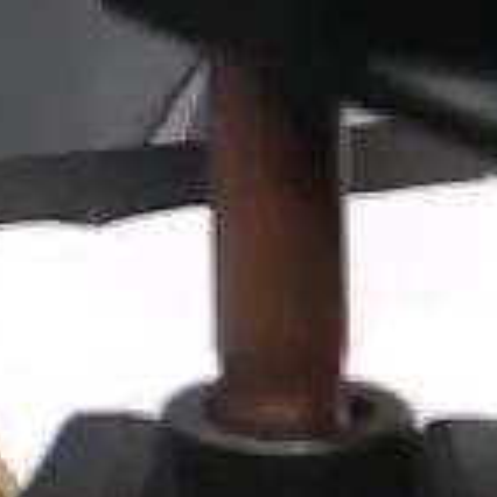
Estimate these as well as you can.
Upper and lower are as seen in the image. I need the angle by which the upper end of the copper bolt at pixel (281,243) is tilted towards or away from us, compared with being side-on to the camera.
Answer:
towards by 7°
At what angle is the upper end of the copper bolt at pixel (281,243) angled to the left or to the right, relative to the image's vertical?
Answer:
left by 2°
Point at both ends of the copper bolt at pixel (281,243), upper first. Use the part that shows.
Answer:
(276,53) and (286,438)
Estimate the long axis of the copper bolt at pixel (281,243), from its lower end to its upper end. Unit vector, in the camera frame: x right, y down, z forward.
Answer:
(-0.03, -0.99, -0.12)
